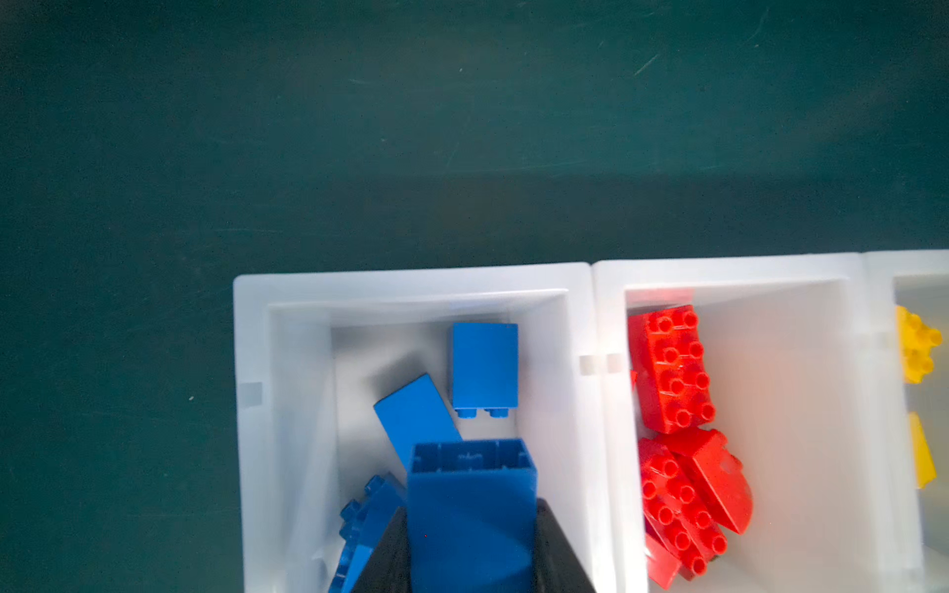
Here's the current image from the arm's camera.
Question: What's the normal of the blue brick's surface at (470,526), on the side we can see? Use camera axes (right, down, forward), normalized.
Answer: [0.12, 0.00, -0.99]

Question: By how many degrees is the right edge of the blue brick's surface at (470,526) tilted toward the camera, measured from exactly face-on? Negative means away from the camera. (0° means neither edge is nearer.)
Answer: -7

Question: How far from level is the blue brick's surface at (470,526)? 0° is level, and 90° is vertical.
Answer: 7°

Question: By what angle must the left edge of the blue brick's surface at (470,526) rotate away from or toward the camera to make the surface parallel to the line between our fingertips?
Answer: turn it away from the camera by 5°

